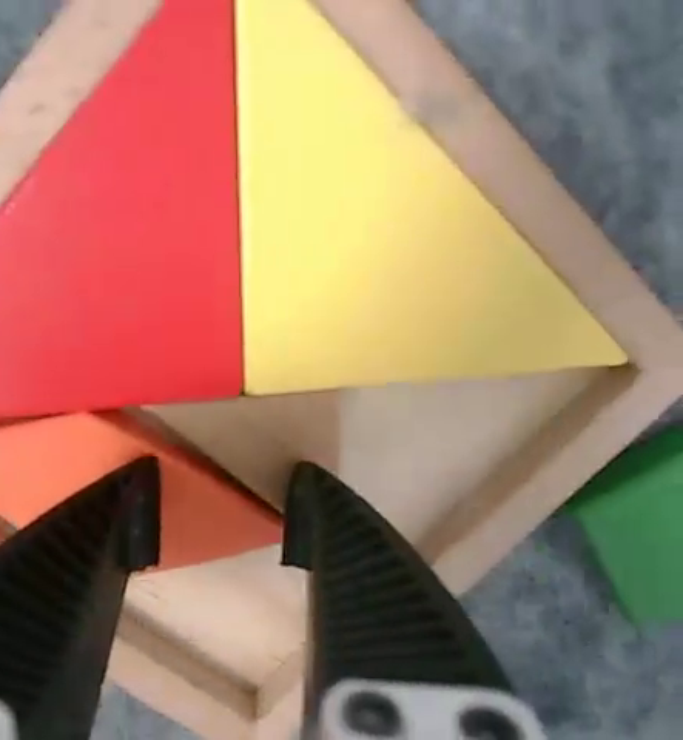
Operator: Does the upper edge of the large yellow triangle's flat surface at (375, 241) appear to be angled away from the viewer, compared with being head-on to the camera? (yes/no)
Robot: no
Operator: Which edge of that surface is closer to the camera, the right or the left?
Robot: the left edge
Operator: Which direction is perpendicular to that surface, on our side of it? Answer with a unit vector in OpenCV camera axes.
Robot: (0.23, 0.38, -0.90)
